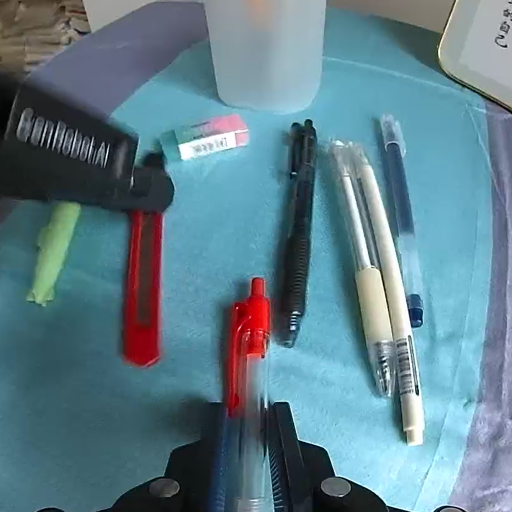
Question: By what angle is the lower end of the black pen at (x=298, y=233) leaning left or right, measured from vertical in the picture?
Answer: 4° left

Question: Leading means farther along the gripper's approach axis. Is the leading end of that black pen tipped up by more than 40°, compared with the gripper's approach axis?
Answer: yes

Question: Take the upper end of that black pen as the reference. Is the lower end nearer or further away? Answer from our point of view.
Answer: nearer

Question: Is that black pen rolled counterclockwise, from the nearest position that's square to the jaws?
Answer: no

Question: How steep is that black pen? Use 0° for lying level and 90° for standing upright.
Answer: 1°

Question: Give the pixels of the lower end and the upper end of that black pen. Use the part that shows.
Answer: (x=288, y=346) and (x=306, y=119)

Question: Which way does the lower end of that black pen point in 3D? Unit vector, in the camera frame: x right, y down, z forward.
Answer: (-0.12, 0.81, -0.58)

